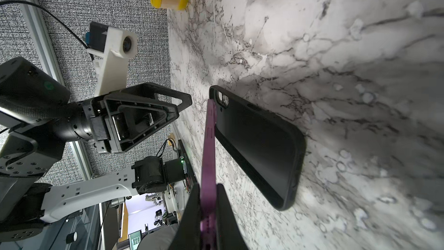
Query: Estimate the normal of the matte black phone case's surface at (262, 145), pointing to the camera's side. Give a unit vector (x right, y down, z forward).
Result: [-0.90, 0.19, -0.40]
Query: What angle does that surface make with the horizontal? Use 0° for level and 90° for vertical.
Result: 2 deg
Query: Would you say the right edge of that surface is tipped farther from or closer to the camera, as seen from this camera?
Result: closer
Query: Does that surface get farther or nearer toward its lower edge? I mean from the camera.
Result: farther
